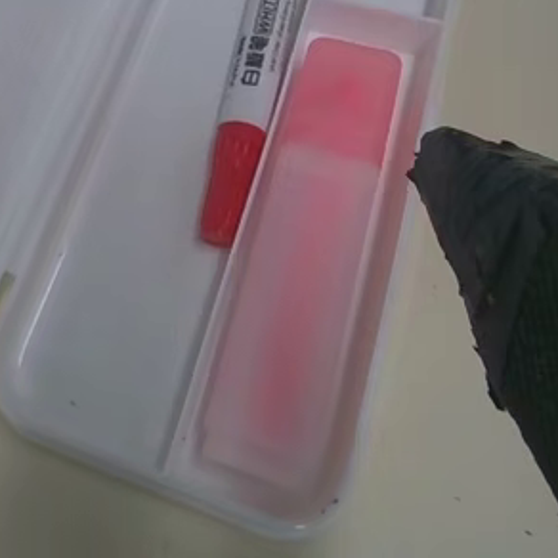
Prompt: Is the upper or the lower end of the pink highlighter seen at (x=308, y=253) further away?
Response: Upper.

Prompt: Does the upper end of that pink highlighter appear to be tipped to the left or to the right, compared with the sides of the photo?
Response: Right.

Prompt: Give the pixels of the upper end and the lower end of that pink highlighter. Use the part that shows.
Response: (x=355, y=42) and (x=256, y=477)

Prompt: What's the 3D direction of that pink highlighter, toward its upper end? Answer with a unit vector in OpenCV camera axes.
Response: [0.25, -0.96, 0.13]

